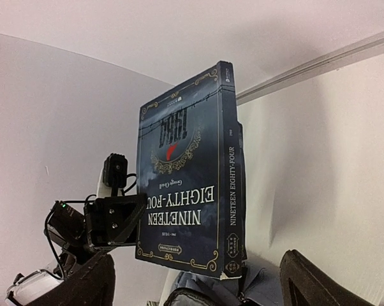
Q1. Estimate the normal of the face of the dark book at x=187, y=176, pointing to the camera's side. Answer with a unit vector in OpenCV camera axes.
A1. (-0.71, -0.24, -0.66)

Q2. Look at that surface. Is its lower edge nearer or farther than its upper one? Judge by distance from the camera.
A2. nearer

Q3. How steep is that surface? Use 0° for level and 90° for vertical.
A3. 25 deg

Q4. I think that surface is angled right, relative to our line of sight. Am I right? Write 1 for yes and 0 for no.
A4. 0

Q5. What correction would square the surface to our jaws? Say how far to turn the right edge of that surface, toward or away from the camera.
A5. turn it 43 deg away from the camera

